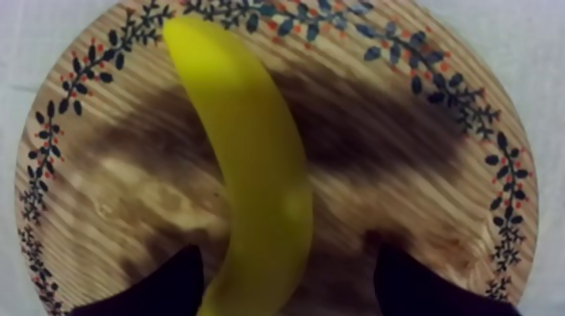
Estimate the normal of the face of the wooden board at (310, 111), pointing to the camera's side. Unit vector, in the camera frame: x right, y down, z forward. (-0.07, 0.23, -0.97)
